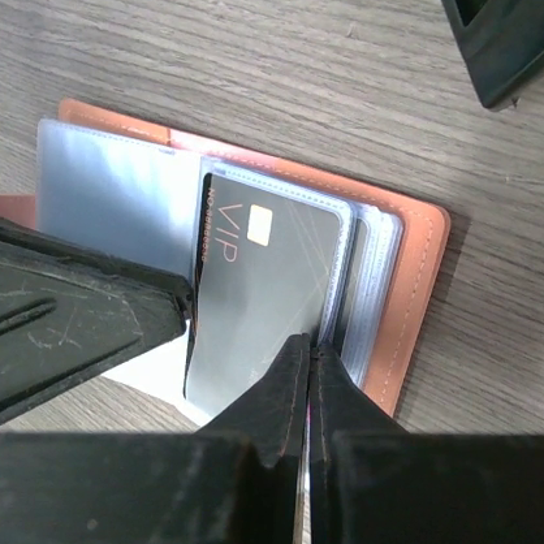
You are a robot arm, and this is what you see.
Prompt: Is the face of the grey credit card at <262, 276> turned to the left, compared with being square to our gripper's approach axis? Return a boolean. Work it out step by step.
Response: Normal (right, down, forward): [-0.57, 0.19, -0.80]
Fingers: [0.06, -0.74, 0.66]
Result: true

